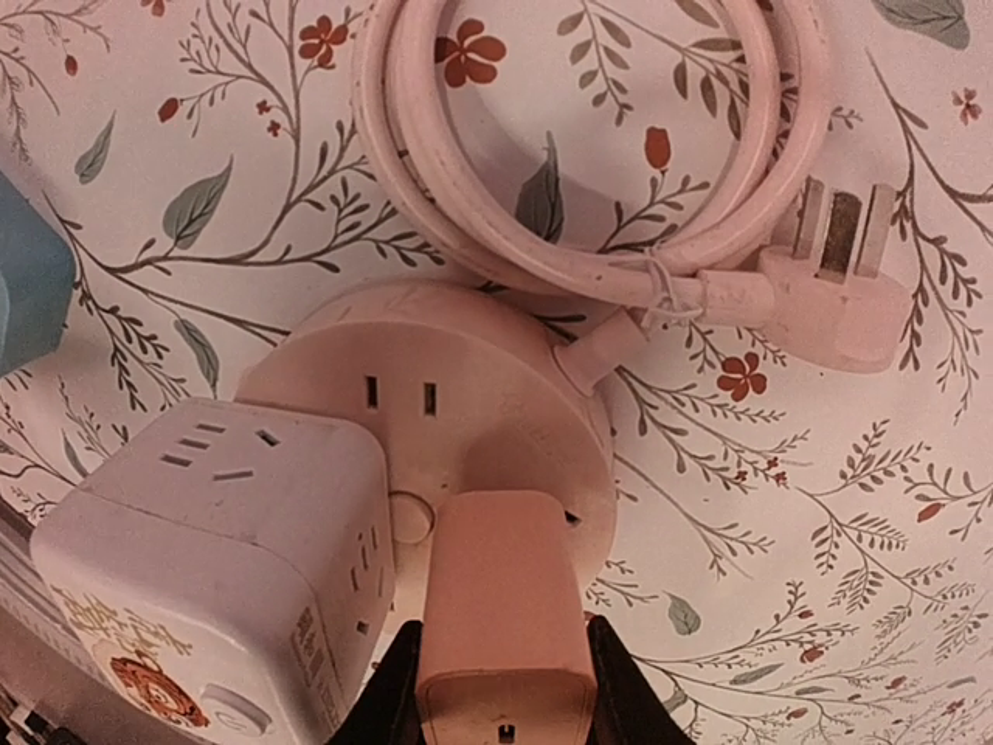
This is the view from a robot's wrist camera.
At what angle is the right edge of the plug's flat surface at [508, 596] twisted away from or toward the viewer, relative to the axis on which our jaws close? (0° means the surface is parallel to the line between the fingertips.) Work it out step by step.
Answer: Normal (right, down, forward): [0.01, -0.90, -0.44]
Line between the fingertips: [1.00, -0.02, -0.01]
Result: 2° away from the viewer
